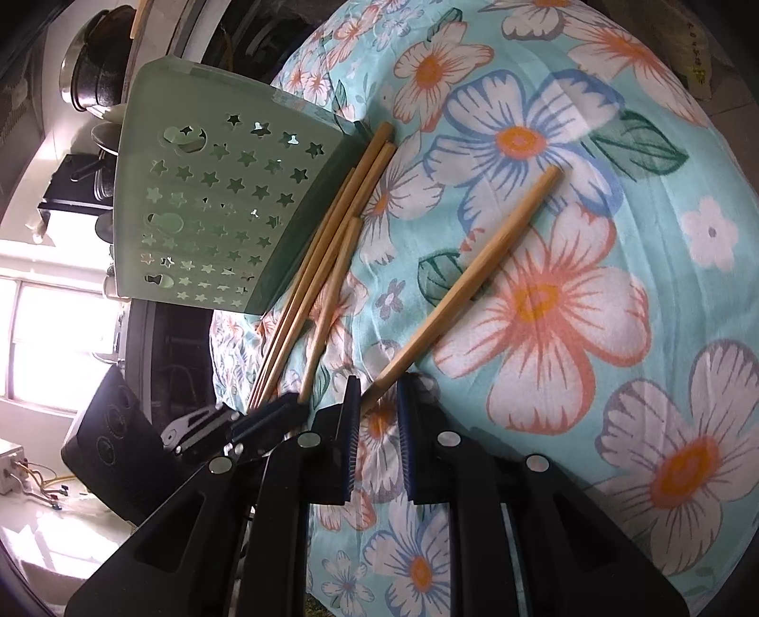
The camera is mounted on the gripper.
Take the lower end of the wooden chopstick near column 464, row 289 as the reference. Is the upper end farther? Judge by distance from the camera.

No.

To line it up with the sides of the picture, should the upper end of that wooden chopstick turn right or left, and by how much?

Turn it left by 39°.

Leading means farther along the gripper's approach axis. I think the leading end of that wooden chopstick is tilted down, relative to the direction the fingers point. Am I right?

Yes.

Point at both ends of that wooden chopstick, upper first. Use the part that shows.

column 557, row 166 and column 360, row 408

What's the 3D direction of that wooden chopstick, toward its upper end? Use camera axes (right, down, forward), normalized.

[0.51, -0.72, -0.48]

